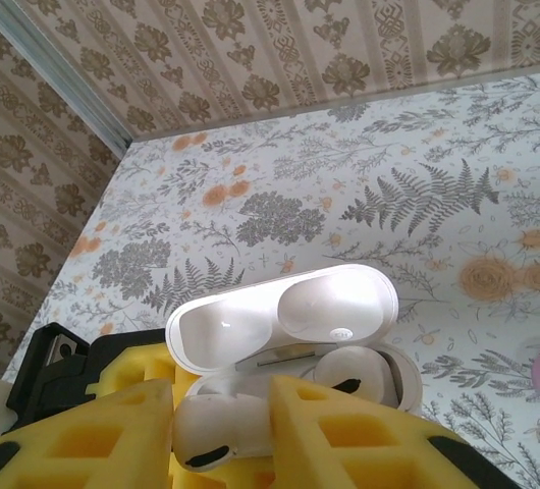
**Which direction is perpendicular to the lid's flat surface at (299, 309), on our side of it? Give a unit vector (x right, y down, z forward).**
(-0.08, 0.15, -0.98)

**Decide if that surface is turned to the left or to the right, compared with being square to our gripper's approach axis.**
Left.

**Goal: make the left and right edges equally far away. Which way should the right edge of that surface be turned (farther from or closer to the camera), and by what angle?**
Turn it farther from the camera by 1°.

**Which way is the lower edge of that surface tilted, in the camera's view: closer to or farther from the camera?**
Farther.

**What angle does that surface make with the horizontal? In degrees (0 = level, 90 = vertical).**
46°.

